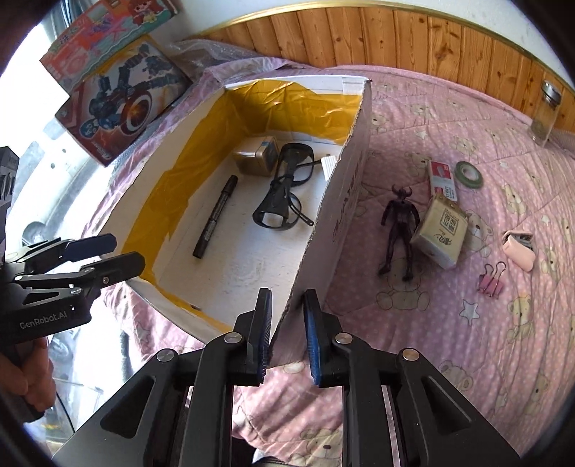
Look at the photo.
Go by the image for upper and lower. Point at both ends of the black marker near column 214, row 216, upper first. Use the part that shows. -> column 235, row 175 and column 196, row 257
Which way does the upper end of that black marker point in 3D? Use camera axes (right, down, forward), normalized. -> (0.28, -0.87, 0.41)
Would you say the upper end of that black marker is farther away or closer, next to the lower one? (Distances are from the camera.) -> farther away
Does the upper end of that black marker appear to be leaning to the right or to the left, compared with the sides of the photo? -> to the right
